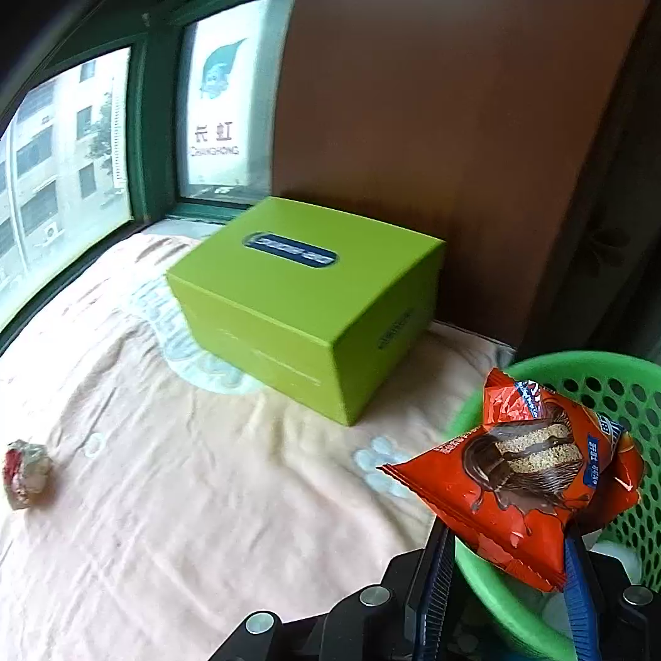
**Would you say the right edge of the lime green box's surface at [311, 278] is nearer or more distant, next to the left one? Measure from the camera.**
Nearer.

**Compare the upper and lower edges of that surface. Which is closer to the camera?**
The lower edge.

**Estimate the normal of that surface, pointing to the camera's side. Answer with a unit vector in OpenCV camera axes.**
x=-0.15, y=-0.72, z=-0.68

